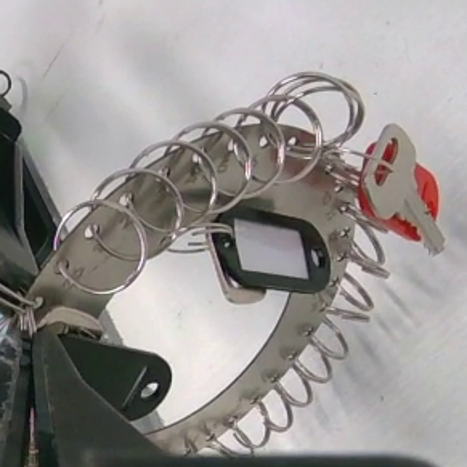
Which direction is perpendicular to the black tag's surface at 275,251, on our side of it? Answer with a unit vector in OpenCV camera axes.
x=0.60, y=-0.13, z=-0.79
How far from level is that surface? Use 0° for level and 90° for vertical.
75 deg
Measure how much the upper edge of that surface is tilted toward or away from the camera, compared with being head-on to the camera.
Away from the camera by 8 deg
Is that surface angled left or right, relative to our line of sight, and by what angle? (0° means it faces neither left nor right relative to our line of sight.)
Right by 41 deg
